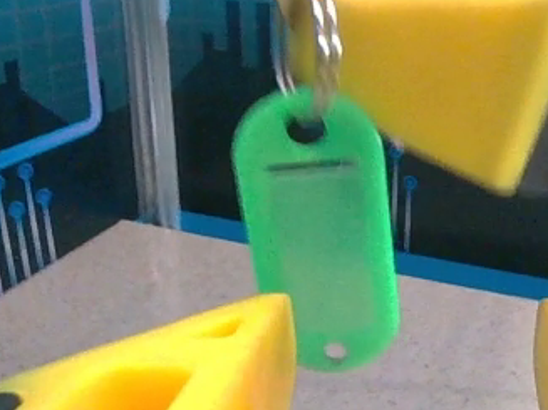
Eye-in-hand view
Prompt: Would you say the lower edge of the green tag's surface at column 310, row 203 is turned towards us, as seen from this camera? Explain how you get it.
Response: Normal (right, down, forward): (-0.13, 0.54, -0.83)
Result: Nope

